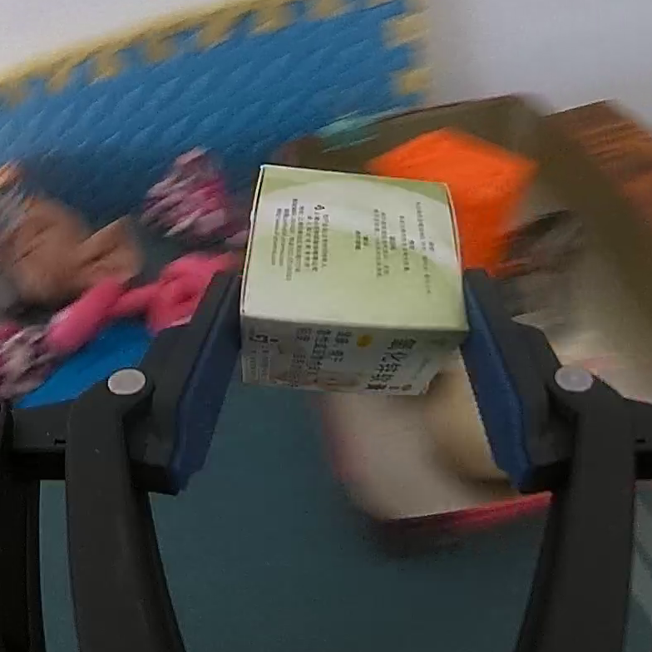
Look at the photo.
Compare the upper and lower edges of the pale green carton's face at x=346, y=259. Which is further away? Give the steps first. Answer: Normal (right, down, forward): [0.12, -0.43, -0.89]
Result: The upper edge
